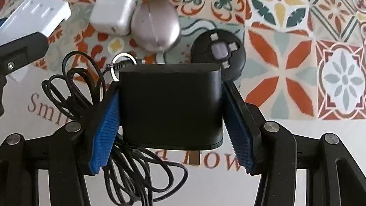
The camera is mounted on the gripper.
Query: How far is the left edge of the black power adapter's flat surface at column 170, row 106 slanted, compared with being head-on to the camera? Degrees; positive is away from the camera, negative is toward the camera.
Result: 7
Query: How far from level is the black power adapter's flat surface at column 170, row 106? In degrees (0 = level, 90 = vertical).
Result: 16°
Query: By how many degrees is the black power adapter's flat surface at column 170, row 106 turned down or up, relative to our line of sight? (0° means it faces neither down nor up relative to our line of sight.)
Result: Down by 8°
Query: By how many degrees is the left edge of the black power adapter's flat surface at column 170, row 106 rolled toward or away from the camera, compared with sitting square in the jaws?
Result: Away by 7°
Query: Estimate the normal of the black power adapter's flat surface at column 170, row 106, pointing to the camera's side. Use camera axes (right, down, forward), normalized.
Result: x=-0.06, y=0.12, z=-0.99
